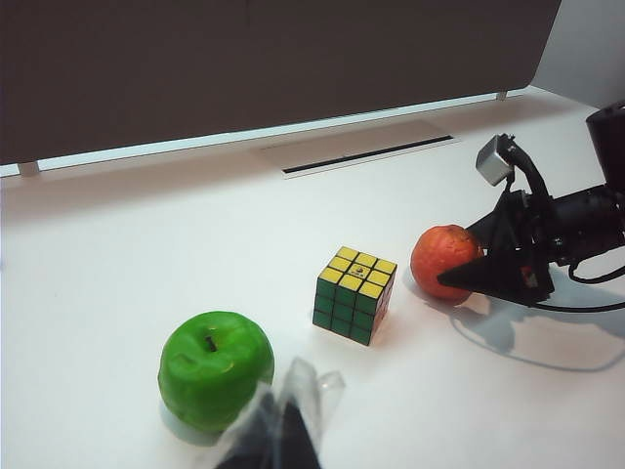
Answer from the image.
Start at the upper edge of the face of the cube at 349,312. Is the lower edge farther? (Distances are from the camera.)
yes
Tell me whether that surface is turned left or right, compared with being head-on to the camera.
left
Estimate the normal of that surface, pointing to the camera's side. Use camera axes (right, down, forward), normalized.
(-0.44, 0.48, -0.76)
